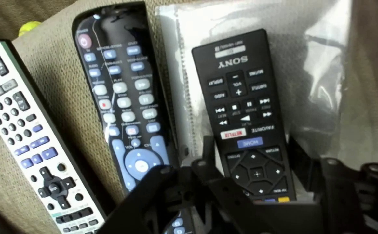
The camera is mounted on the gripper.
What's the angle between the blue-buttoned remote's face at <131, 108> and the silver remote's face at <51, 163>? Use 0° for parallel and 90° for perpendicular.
5°.
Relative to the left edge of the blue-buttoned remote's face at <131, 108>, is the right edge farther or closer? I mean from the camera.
Closer.
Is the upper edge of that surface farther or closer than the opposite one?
Closer.
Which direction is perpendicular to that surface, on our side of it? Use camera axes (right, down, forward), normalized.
[-0.18, 0.32, -0.93]
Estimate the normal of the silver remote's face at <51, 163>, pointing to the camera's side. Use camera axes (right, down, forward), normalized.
[-0.23, 0.24, -0.94]
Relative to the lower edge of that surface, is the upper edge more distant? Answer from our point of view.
No.
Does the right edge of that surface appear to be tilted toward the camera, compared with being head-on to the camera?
Yes.
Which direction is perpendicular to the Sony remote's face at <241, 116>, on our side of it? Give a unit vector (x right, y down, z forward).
[-0.23, 0.28, -0.93]
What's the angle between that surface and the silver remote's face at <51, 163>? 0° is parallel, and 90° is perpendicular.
2°.
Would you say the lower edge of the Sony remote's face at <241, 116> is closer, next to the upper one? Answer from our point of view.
No.
